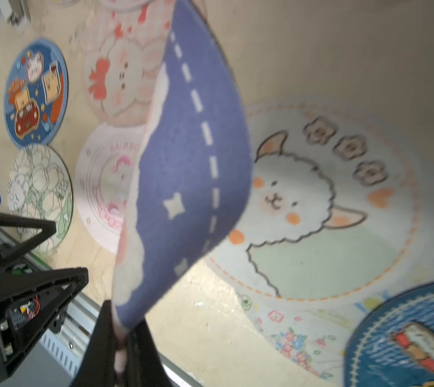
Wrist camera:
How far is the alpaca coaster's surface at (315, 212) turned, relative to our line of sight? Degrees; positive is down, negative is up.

5

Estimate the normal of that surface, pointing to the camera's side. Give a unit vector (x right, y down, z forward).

(-0.15, 0.03, -0.99)

